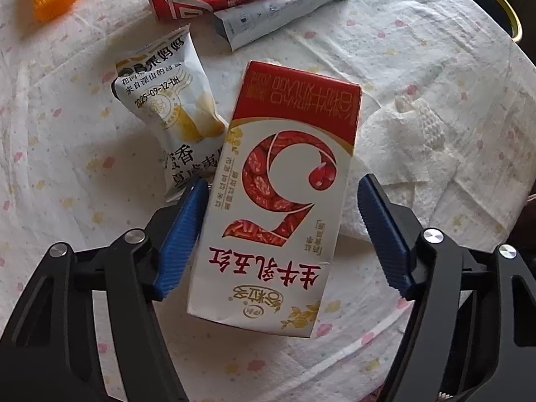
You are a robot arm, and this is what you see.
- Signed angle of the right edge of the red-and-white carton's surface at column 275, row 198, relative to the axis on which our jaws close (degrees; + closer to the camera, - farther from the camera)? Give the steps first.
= Normal (right, down, forward): (0.04, 0.04, -1.00)
Line between the fingertips: (1.00, 0.01, -0.03)
Result: -4
